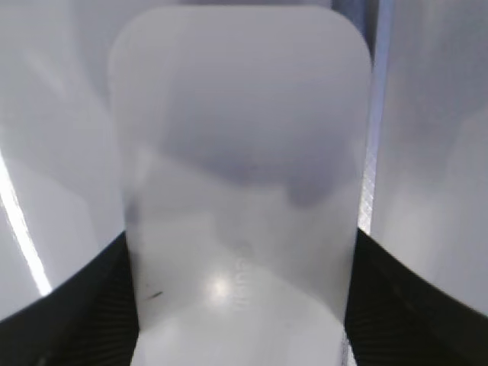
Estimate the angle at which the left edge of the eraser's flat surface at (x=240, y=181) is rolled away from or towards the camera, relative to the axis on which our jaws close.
0 deg
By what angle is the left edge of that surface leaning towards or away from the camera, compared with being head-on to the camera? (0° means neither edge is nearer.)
1 deg towards the camera
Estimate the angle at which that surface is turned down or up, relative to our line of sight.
20 deg down
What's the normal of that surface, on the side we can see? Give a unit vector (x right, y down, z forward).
x=0.02, y=0.34, z=-0.94
